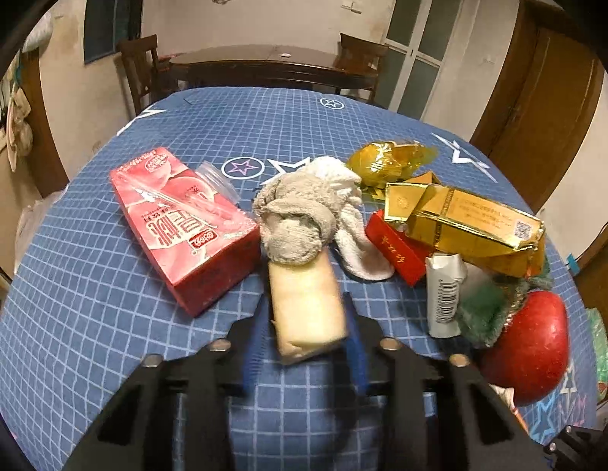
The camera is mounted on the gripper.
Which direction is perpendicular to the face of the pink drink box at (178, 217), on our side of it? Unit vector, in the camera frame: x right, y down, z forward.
(0.14, -0.65, -0.75)
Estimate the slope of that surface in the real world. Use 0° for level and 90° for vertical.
1 degree.
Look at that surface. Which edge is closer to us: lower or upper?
Lower.
